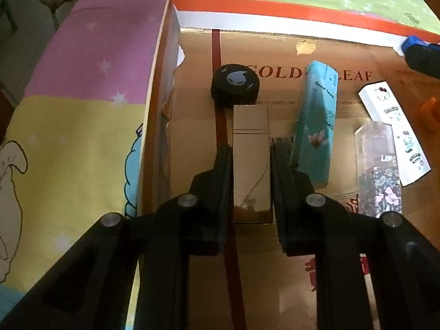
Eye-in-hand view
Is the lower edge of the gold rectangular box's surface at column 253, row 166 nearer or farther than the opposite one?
Nearer
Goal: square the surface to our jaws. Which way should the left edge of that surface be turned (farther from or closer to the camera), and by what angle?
Turn it farther from the camera by 3 deg
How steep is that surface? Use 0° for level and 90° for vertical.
9 deg
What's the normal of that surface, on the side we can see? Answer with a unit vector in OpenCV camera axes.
(-0.04, -0.26, -0.96)
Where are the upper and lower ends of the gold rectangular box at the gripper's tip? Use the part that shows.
column 248, row 105 and column 253, row 223
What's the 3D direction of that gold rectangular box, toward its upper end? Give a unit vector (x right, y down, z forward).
(0.01, -0.96, 0.26)
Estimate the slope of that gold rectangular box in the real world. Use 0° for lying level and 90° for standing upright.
6 deg
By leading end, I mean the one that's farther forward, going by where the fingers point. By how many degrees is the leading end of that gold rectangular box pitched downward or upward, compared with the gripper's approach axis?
Up by 42 deg
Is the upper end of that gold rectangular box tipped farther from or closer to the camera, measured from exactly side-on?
Farther
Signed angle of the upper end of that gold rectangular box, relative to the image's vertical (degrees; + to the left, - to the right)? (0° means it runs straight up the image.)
2
